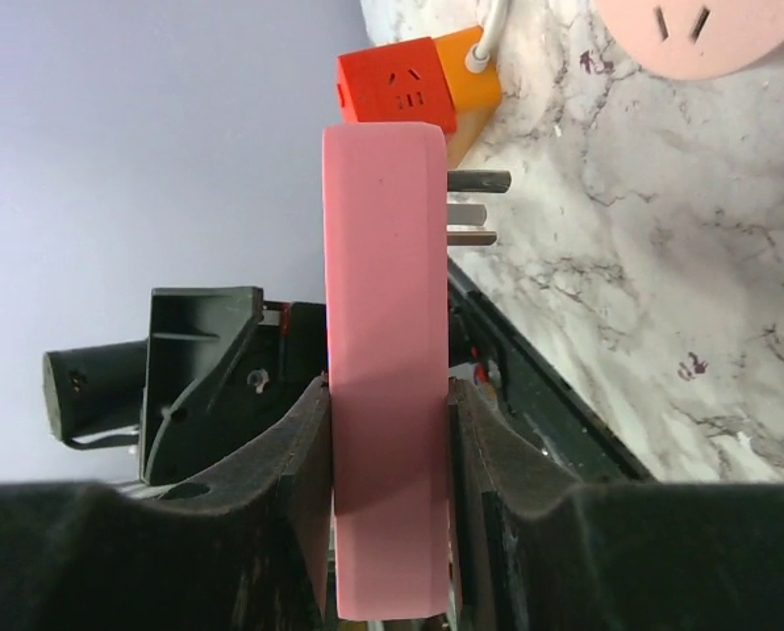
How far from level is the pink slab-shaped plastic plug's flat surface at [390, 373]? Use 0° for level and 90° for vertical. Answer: 84 degrees.
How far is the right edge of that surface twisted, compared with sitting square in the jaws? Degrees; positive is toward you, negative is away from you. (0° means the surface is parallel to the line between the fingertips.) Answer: -3
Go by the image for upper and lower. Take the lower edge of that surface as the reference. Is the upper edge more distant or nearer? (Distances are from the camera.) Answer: Nearer.
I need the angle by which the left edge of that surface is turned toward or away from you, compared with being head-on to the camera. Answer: 1 degree away.
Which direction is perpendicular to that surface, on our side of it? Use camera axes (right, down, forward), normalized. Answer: x=-0.01, y=0.09, z=-1.00
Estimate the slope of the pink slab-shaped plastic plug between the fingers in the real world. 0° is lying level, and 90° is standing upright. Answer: 18 degrees.
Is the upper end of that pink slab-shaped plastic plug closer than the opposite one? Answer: Yes.
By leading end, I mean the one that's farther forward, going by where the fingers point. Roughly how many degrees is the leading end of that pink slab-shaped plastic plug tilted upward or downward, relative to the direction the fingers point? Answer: 46 degrees up.
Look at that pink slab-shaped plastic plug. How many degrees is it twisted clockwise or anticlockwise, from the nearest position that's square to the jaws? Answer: 1 degree clockwise.
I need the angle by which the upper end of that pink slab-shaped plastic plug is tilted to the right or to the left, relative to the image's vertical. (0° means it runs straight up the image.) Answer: 0 degrees.
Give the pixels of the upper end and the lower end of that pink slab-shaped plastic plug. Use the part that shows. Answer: [385, 122] and [390, 619]
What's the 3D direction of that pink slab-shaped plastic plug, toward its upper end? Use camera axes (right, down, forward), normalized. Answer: x=-0.01, y=-1.00, z=-0.09
